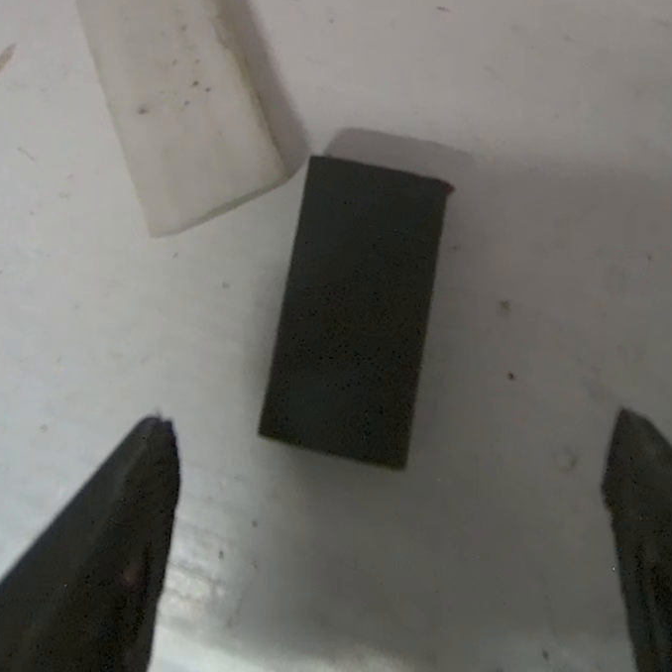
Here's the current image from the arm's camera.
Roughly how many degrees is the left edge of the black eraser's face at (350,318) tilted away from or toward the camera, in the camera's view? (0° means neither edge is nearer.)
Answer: 4° away from the camera
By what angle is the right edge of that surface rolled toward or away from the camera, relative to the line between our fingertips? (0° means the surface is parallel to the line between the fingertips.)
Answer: 1° toward the camera
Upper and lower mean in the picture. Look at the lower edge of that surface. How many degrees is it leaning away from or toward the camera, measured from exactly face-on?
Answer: 8° away from the camera
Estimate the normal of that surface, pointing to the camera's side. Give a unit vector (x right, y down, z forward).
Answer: [-0.09, 0.15, -0.98]
